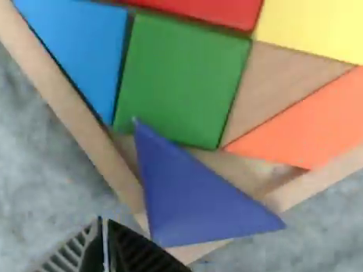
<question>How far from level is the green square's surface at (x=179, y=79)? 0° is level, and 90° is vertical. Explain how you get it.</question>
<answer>Normal (right, down, forward): x=0.15, y=0.33, z=-0.93
Up: x=0.15, y=0.34, z=-0.93
Result: 1°</answer>
